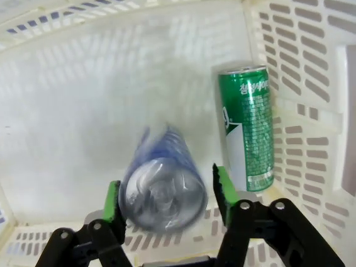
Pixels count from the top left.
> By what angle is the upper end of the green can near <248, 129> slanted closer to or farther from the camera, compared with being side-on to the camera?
18 deg closer to the camera
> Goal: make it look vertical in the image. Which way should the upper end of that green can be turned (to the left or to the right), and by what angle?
turn it 4 deg to the right
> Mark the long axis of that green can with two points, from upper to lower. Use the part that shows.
<242, 67> and <250, 191>
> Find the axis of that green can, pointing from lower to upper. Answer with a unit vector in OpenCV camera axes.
x=-0.15, y=-0.95, z=-0.28
